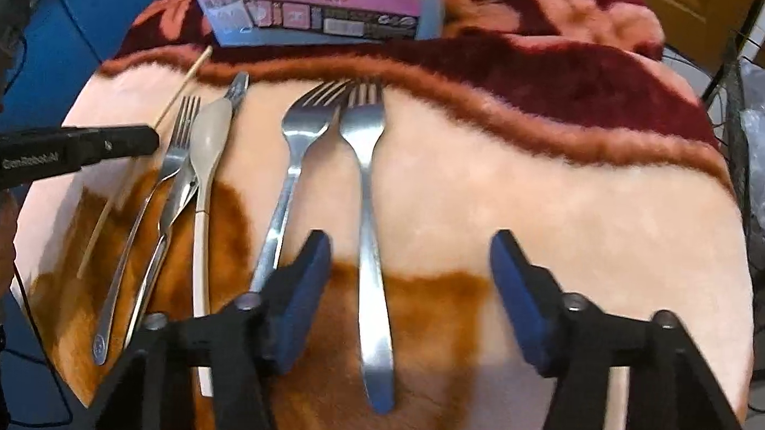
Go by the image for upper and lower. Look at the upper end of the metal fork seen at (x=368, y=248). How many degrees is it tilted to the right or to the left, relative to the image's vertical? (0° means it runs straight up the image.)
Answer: to the left by 4°
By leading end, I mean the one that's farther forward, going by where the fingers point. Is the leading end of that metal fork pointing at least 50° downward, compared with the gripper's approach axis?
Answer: no
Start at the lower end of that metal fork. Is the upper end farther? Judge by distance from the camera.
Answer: yes
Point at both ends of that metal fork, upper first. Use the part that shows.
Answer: (x=361, y=79) and (x=383, y=413)
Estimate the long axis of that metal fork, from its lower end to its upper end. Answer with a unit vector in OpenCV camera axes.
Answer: (-0.07, -0.91, 0.41)
